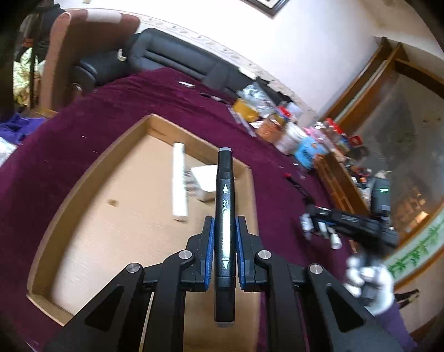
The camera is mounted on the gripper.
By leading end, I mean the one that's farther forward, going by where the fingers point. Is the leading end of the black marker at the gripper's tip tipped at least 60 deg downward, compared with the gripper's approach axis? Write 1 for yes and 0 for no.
0
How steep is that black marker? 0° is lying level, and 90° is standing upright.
13 deg
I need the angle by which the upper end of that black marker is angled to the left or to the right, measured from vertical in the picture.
0 deg
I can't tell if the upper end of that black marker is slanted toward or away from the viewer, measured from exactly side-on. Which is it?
away
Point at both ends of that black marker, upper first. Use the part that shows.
225,147 and 224,324
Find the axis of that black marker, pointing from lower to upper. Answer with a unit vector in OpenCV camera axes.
x=0.01, y=-0.85, z=0.52
